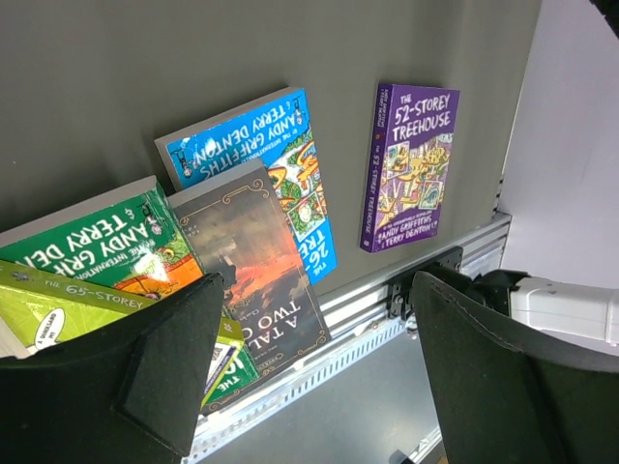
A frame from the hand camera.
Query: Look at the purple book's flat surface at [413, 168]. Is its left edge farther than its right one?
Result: No
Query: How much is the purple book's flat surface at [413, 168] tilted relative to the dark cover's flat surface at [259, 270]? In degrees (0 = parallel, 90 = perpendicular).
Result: 15 deg
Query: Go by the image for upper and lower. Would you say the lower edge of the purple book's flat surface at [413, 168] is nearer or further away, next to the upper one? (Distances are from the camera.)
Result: Further away
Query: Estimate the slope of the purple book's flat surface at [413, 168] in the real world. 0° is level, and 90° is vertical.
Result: 2 deg
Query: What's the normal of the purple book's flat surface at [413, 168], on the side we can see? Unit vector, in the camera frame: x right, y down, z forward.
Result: (0.62, 0.32, -0.72)
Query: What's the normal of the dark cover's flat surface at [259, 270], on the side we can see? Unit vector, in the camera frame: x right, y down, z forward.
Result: (0.42, 0.46, -0.78)
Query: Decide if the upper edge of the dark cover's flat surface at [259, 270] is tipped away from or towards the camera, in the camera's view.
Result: Towards the camera
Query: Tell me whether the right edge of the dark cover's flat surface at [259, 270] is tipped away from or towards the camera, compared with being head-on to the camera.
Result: Away from the camera
